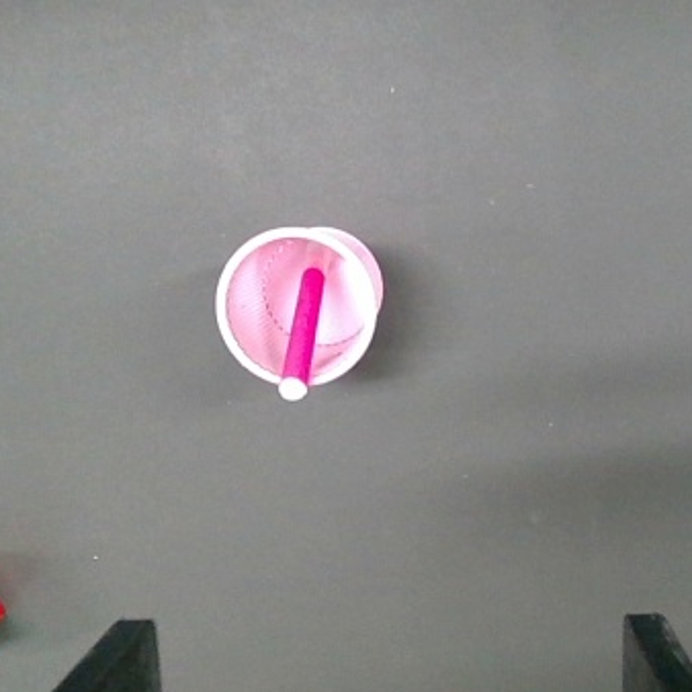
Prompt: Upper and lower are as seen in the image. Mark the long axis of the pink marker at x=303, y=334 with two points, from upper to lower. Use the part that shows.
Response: x=314, y=268 and x=292, y=401

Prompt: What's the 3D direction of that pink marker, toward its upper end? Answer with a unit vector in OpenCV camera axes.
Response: [0.08, -0.71, 0.70]

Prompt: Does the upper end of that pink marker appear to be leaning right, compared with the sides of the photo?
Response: Yes

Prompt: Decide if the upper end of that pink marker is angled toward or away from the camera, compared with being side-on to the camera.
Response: Away from the camera

